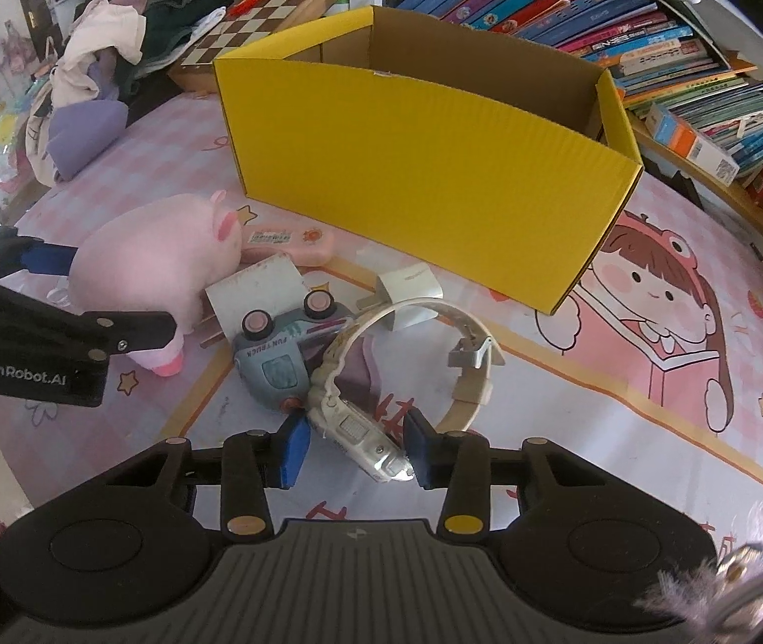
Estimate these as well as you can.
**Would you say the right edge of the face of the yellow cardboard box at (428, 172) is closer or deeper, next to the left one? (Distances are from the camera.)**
Closer

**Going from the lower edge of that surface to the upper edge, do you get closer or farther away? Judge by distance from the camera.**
Closer

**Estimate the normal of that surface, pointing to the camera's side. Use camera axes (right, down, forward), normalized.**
(-0.44, 0.75, -0.49)

